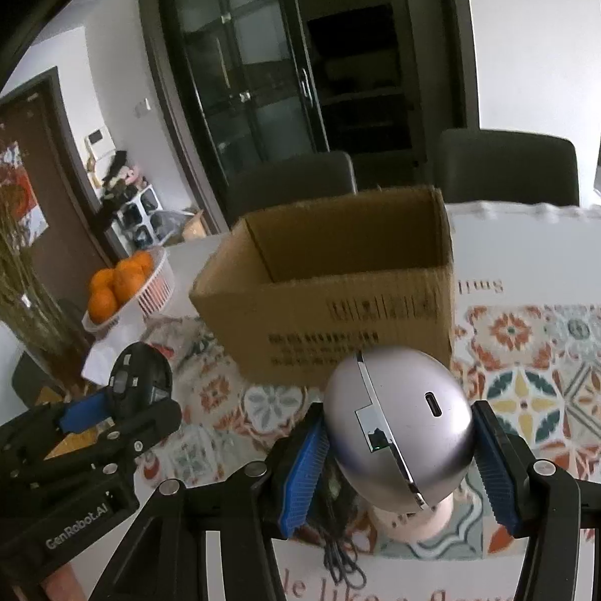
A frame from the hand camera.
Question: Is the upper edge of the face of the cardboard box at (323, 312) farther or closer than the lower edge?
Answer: closer

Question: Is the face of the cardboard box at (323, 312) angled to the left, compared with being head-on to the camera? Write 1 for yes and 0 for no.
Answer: 1

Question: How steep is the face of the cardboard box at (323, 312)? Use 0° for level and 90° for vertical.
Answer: 89 degrees

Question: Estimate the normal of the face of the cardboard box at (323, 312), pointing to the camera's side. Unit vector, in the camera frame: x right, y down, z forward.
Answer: x=-0.27, y=0.70, z=-0.66

